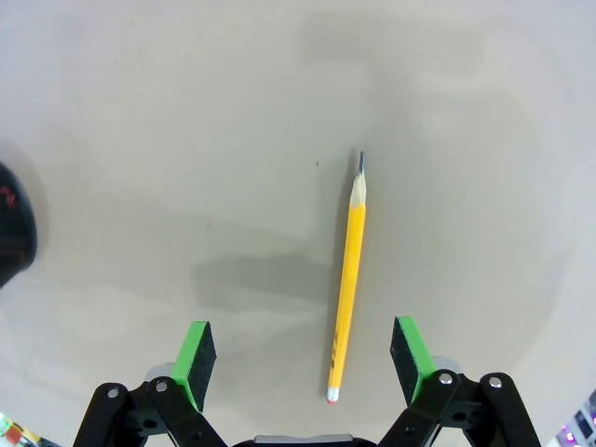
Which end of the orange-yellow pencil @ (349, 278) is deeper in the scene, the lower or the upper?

lower

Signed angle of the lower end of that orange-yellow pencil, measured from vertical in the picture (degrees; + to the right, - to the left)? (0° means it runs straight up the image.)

-7

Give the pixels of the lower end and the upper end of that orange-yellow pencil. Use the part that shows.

(330, 403) and (362, 152)

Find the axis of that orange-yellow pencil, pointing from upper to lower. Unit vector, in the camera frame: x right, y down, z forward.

(-0.04, 0.93, 0.37)

